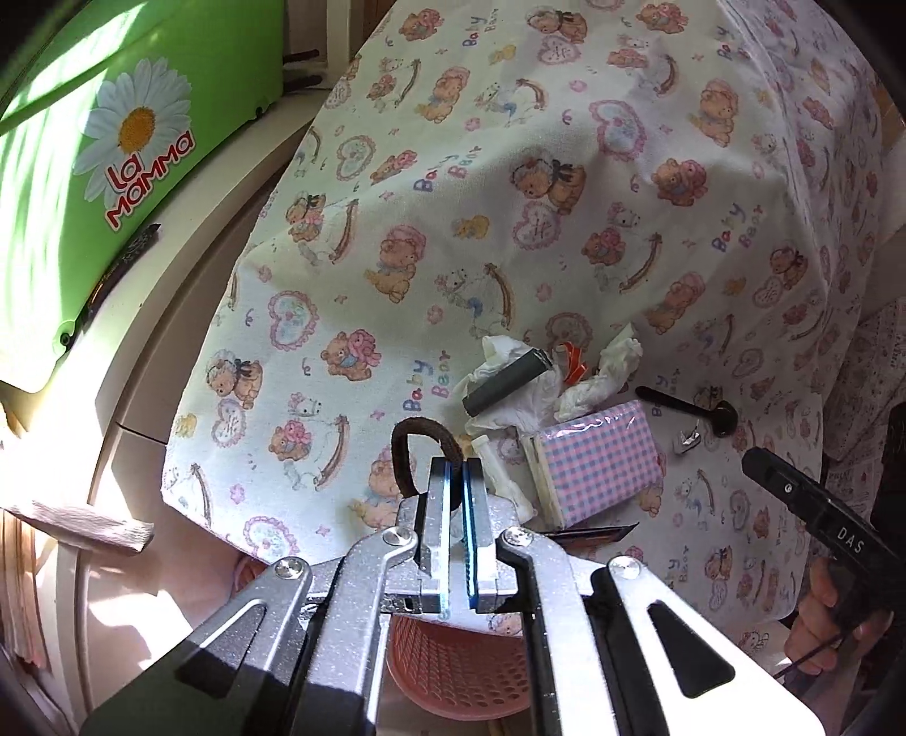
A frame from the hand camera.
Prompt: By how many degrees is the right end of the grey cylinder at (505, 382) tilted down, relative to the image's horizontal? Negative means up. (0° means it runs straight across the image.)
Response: -35

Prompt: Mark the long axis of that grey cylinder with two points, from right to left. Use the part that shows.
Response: (546, 353) and (465, 409)

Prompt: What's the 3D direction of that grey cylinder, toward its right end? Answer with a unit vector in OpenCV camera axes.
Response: (0.80, -0.57, -0.17)

